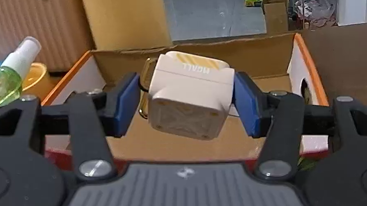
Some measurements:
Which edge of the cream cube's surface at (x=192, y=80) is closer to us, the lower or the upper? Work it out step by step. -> Normal (right, down, forward): [0.08, -0.52, -0.85]
Result: the lower edge
